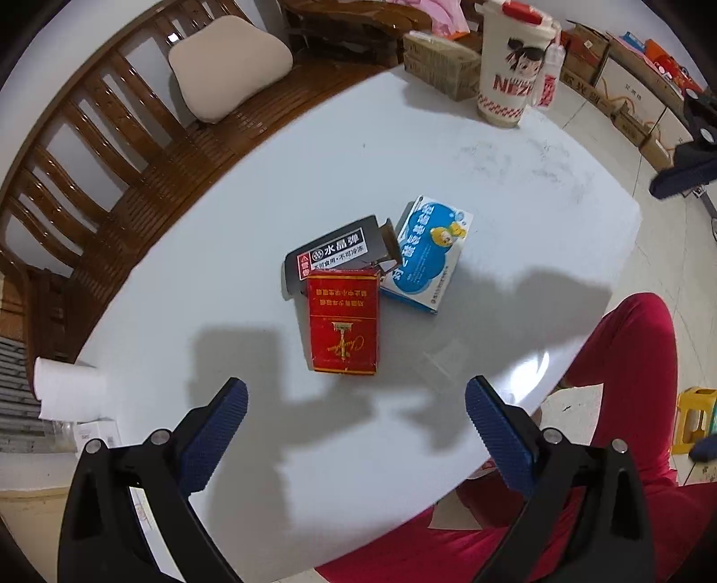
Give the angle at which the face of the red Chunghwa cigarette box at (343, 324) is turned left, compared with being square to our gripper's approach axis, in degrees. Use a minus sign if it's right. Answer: 10
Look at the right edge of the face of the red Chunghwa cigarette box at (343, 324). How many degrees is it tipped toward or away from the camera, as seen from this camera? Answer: 13 degrees toward
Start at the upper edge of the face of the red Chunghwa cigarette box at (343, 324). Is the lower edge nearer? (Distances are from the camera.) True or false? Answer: False
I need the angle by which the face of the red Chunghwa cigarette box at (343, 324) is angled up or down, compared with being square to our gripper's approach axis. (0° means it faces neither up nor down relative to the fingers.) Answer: 0 degrees
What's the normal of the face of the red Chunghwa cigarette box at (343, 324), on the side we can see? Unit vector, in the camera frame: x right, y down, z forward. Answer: x=-0.16, y=0.23, z=-0.96
